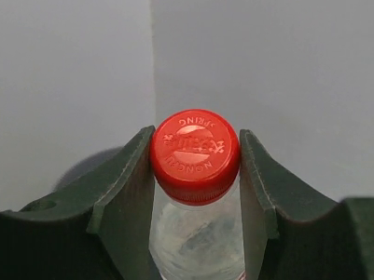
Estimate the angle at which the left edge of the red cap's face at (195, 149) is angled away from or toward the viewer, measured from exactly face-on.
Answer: away by 4°
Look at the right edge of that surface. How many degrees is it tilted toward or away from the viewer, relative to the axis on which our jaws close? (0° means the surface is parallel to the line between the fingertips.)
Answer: toward by 1°
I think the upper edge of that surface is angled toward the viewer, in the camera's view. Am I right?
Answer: no
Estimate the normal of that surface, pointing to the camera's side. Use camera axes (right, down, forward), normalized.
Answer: x=-0.08, y=-0.42, z=-0.90
